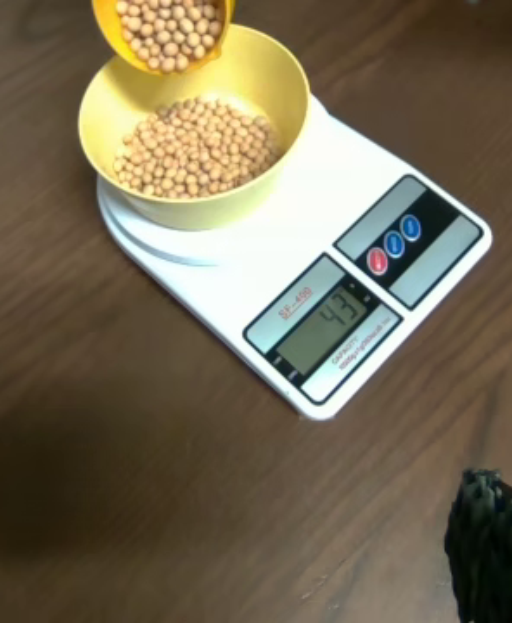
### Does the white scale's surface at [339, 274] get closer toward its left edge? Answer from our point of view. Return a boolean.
true

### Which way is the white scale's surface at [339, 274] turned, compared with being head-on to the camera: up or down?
up

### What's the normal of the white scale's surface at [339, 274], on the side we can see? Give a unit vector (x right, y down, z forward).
[0.07, -0.37, -0.93]

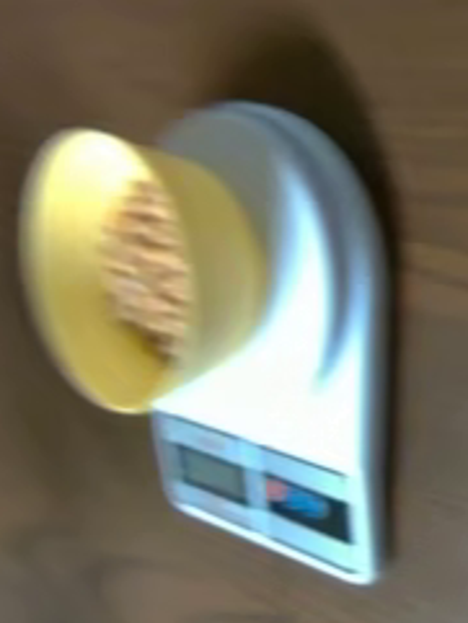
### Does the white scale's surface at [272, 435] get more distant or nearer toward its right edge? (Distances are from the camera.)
nearer

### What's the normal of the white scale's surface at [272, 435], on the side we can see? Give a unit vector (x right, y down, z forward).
[-0.78, 0.23, -0.58]

